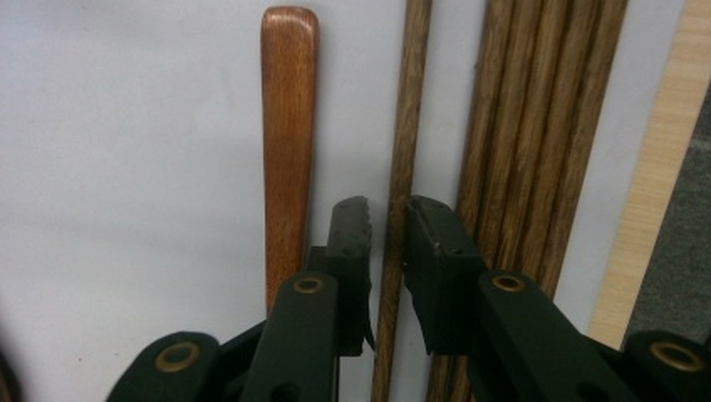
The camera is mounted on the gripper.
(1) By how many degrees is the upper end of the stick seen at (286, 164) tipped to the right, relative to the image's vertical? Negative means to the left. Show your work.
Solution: Ends: upper (291, 6); lower (283, 310)
Result: 1
